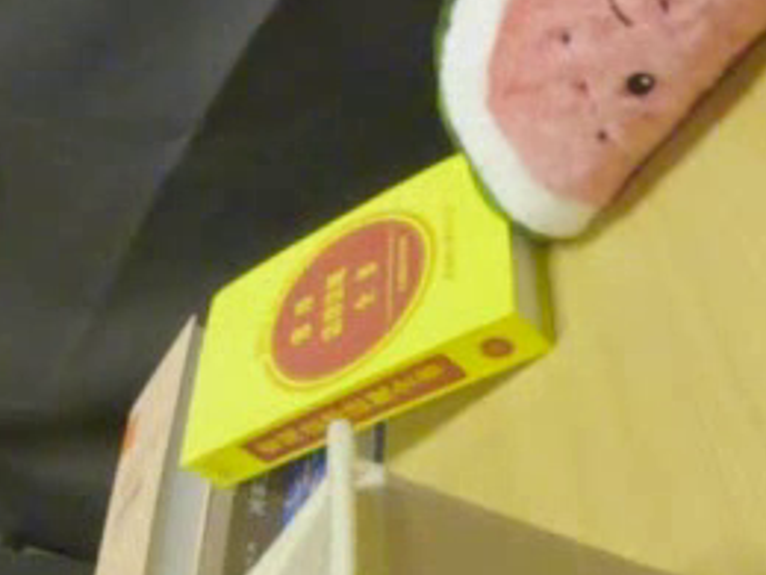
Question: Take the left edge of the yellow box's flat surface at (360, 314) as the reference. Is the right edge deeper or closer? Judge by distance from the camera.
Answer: Closer

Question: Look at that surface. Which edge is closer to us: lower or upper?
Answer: The lower edge

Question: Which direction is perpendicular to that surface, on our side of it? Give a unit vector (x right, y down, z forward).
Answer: (-0.63, -0.54, -0.56)

